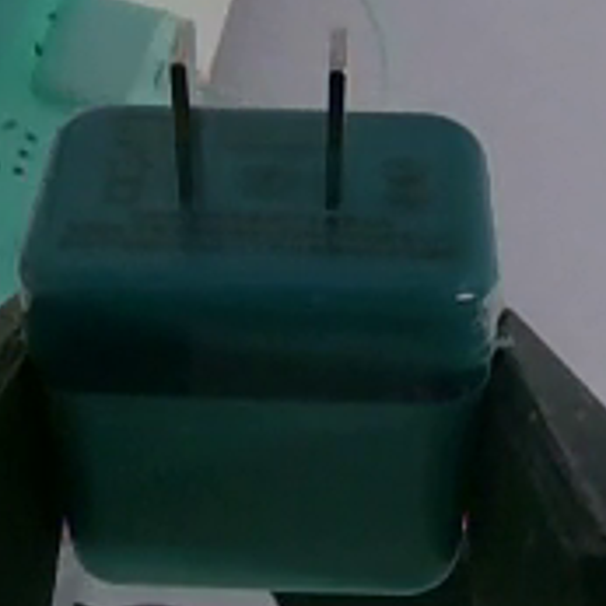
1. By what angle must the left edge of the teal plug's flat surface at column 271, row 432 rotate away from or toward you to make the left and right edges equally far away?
Turn it 5° toward me.
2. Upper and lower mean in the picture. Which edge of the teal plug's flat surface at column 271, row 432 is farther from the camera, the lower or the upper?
Lower.
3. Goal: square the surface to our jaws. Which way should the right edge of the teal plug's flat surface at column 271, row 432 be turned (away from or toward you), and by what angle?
Turn it 1° away from me.
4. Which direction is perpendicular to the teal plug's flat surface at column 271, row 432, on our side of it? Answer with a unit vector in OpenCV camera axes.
x=-0.04, y=0.70, z=-0.72
